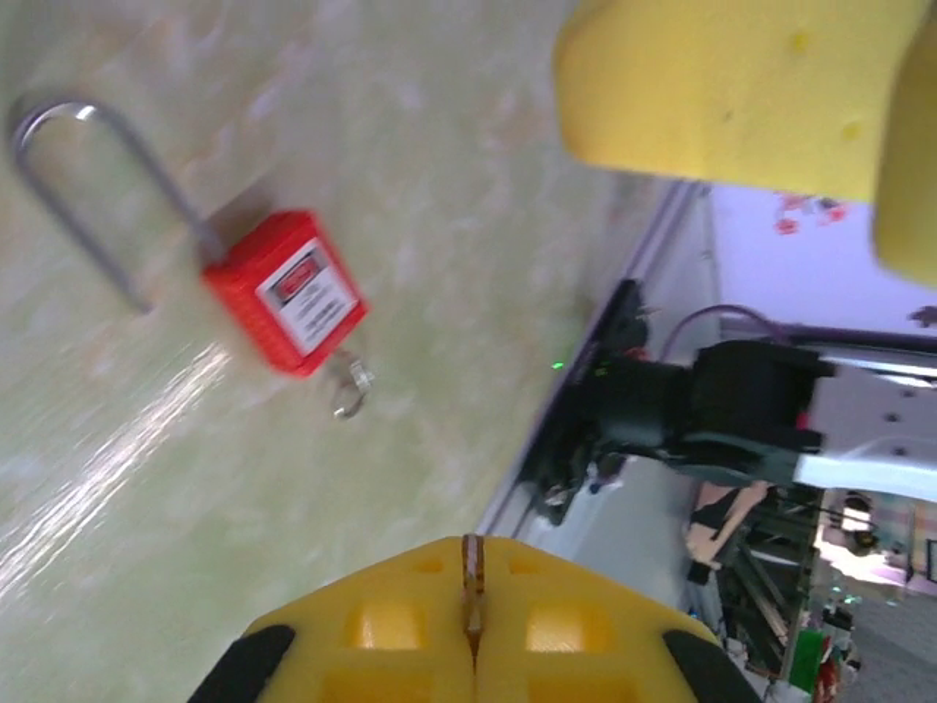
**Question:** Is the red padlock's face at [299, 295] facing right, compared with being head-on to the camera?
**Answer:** Yep

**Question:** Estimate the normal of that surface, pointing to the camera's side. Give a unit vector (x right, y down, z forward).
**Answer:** x=0.78, y=0.10, z=-0.61

